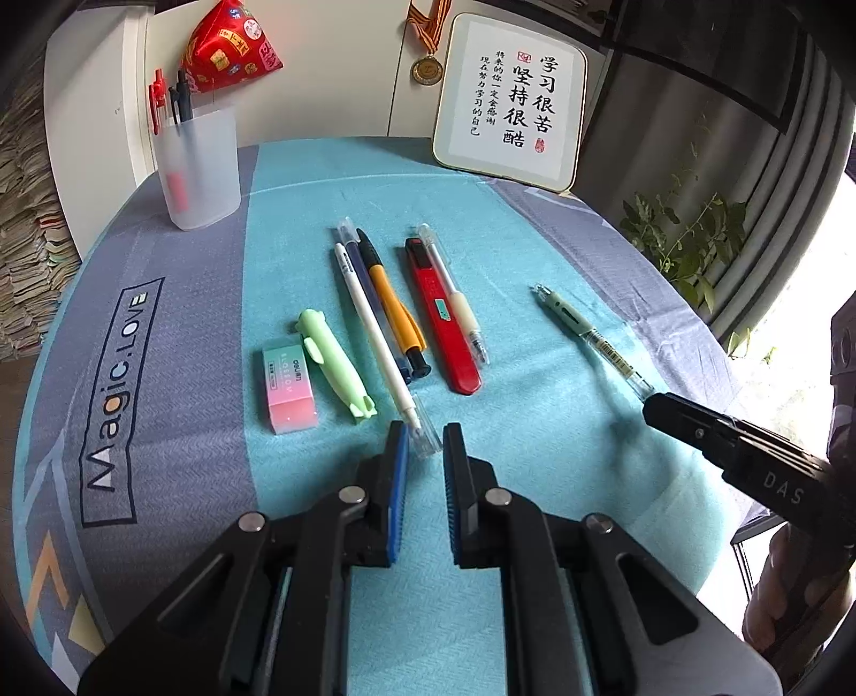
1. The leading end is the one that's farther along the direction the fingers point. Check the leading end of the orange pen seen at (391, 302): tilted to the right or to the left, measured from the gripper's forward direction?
to the left
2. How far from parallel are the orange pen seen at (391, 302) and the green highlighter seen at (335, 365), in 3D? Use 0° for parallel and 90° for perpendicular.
15°
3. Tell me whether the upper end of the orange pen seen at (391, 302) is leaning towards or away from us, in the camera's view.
away from us
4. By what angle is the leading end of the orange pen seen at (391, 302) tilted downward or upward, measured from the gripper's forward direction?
upward by 39°
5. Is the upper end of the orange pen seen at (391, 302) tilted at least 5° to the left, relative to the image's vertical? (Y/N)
Y
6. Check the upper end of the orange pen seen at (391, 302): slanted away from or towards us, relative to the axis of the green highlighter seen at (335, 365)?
away from us
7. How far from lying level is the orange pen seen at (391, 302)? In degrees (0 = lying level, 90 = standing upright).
0°
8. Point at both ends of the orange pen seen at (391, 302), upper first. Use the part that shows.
(356, 229) and (426, 375)
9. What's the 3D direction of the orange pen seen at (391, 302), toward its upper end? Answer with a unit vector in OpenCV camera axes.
[-0.39, -0.75, 0.54]
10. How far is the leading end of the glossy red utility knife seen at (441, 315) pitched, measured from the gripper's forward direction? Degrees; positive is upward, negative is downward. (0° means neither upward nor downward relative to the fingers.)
40
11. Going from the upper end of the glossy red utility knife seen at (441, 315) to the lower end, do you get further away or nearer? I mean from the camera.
nearer
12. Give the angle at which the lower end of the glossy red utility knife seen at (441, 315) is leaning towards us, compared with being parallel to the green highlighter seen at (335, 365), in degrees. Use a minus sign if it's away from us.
13
